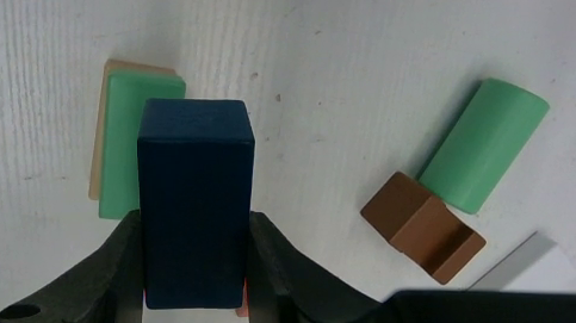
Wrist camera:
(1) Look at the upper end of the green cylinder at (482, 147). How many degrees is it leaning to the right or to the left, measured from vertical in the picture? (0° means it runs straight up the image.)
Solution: Right by 35 degrees.
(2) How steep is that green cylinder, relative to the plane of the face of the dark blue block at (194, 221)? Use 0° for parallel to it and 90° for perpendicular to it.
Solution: 8 degrees.
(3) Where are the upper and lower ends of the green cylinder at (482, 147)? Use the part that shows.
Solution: (522, 89) and (444, 201)
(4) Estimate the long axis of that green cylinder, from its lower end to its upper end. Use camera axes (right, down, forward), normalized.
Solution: [0.51, -0.85, -0.16]
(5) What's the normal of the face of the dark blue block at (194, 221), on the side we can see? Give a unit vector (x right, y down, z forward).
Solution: [0.17, 0.43, -0.88]
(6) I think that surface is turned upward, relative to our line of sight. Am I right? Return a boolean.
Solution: False
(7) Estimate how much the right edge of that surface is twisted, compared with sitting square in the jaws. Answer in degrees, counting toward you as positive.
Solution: -1
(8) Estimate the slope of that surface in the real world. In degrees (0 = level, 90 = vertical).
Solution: 10 degrees.
